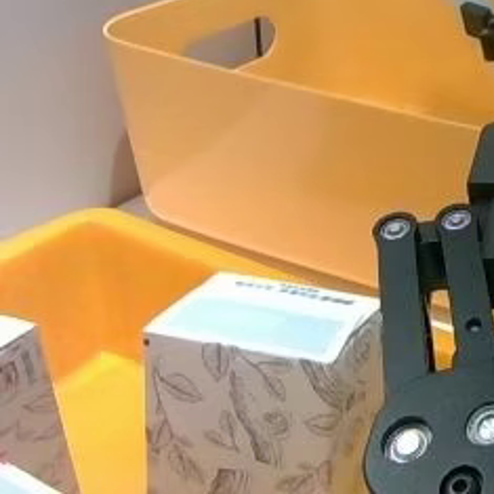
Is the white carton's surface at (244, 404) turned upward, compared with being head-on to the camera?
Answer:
no
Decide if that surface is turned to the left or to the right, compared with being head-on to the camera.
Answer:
left
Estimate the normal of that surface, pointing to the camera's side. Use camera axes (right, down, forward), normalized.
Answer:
(-0.52, 0.42, -0.74)
